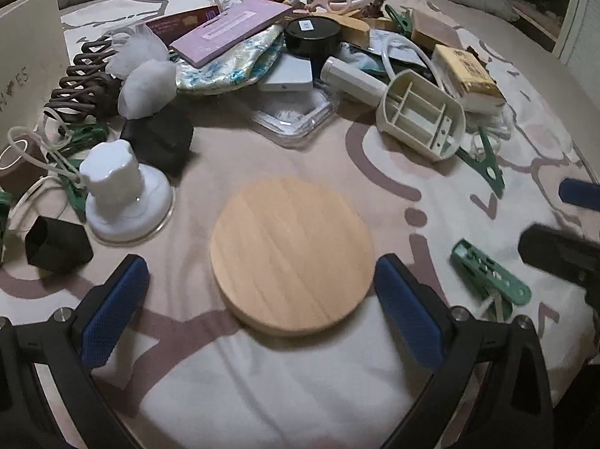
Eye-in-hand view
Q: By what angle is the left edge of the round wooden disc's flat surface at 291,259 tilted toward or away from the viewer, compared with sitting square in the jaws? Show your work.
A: Normal (right, down, forward): (0.12, -0.50, -0.86)
Line between the fingertips: (0.99, -0.01, 0.16)
Result: 1° away
